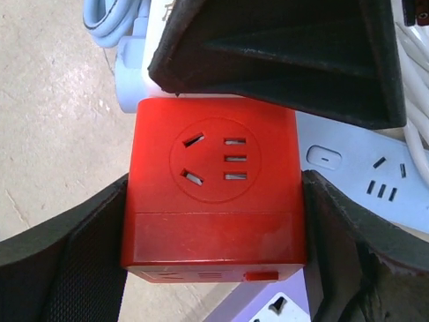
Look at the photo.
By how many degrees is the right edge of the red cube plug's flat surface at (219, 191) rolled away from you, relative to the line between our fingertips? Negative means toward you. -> 1
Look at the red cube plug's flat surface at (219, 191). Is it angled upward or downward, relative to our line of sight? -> Up.
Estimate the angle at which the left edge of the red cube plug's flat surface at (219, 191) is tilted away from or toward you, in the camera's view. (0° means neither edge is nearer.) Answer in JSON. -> {"direction": "away", "degrees": 2}
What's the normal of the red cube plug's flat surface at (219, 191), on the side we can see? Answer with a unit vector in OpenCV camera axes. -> [-0.04, -0.29, -0.95]
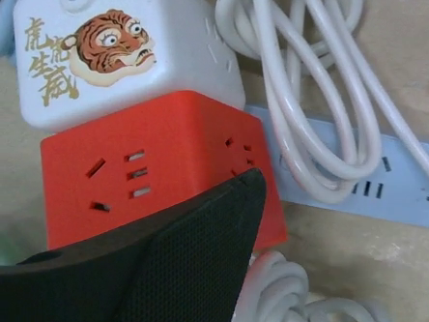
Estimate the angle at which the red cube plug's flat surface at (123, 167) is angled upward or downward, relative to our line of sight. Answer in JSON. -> {"direction": "up", "degrees": 7}
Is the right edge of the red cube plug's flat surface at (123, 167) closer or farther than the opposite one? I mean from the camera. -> Closer.
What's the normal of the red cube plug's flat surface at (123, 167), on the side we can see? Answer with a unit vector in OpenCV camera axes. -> [-0.51, -0.09, -0.85]
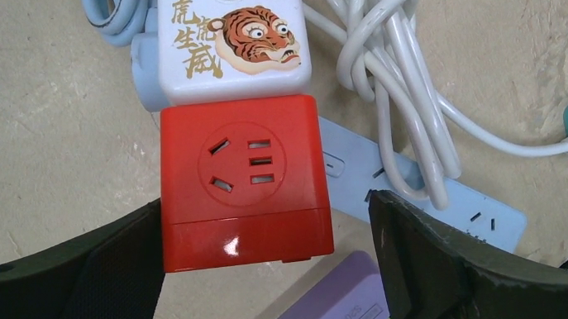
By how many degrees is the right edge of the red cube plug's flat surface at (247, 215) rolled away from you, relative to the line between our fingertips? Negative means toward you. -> 3
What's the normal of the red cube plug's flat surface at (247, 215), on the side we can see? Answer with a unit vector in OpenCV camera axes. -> [0.03, -0.15, -0.99]
